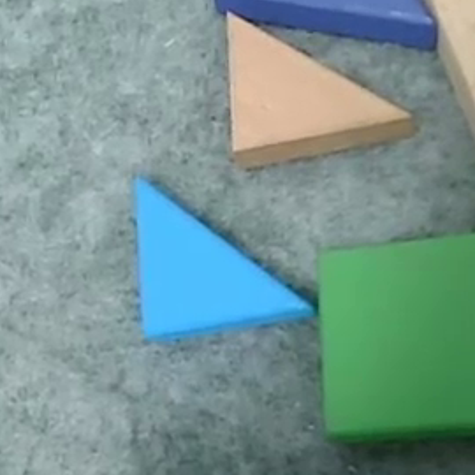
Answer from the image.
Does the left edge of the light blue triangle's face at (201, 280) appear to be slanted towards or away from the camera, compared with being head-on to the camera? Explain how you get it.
Normal (right, down, forward): [-0.16, -0.39, -0.90]
Result: Away
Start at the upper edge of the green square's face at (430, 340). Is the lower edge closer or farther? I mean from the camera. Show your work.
Normal (right, down, forward): [-0.19, -0.41, -0.89]
Result: Closer
